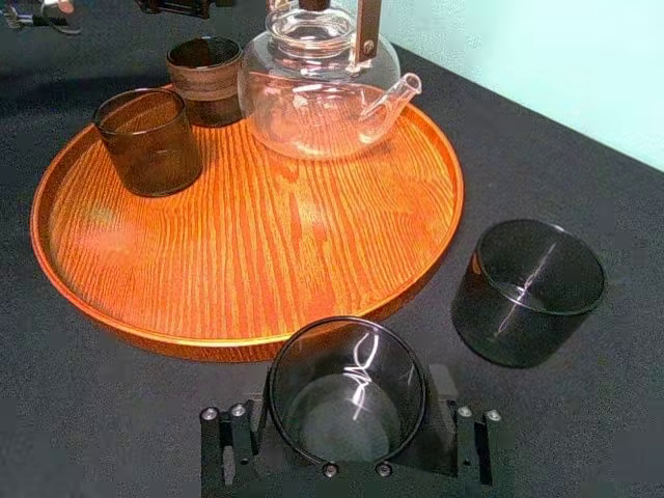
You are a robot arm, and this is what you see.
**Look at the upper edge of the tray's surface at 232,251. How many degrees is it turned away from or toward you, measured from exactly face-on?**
away from me by 42 deg

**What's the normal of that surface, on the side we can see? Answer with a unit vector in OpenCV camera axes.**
(-0.01, -0.67, -0.74)

